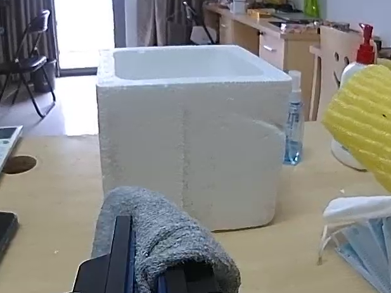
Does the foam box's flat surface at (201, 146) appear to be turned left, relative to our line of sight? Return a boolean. false
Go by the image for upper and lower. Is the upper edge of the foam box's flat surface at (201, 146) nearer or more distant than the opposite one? nearer
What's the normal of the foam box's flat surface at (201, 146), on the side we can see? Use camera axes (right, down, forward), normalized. x=0.22, y=0.43, z=-0.88
